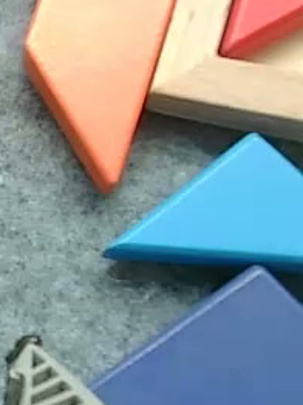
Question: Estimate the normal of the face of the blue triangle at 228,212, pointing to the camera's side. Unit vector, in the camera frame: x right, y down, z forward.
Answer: x=0.17, y=-0.30, z=-0.94

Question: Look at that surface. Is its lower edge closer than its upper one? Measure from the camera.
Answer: Yes

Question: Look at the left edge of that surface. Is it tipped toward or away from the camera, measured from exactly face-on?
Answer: Toward the camera

